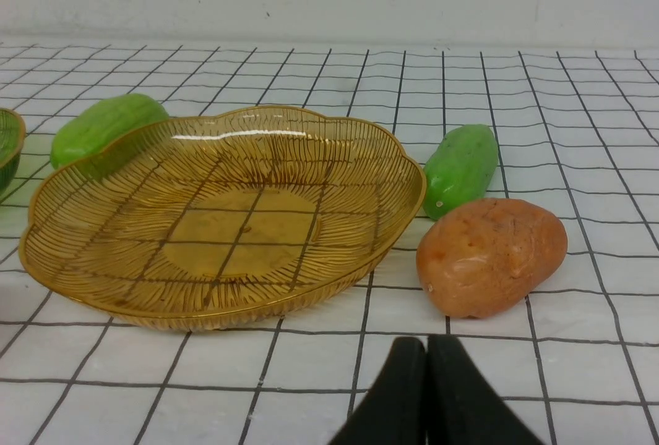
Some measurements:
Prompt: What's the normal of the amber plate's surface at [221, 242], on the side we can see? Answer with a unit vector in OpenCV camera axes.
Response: (-0.07, -0.82, -0.56)

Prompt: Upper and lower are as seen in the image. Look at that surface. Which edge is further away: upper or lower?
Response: upper

